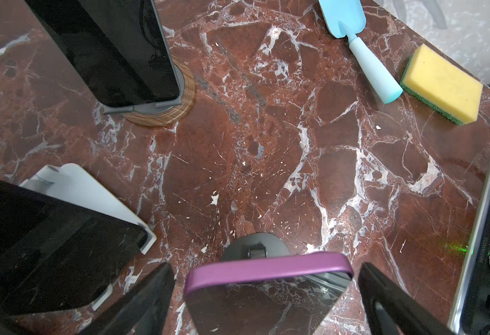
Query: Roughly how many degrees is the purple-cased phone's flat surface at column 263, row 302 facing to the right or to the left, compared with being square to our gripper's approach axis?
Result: 8 deg to the right.
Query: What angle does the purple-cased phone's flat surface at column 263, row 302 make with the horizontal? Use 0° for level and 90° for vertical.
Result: 48 deg.
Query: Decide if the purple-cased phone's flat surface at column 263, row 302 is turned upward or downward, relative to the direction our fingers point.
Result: Downward.
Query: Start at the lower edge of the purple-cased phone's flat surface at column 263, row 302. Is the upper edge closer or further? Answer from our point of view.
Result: Closer.
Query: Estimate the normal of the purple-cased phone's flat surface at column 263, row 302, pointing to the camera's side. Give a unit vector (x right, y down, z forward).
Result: x=0.05, y=0.58, z=-0.82
